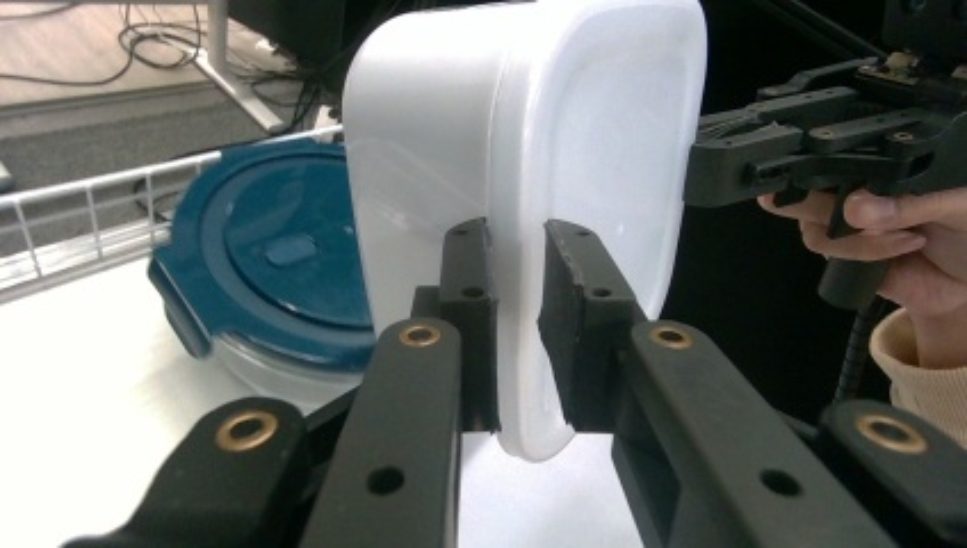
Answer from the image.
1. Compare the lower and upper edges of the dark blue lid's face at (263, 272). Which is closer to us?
The lower edge
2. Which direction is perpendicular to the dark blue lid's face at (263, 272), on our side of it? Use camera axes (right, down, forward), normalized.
(0.39, -0.67, -0.64)
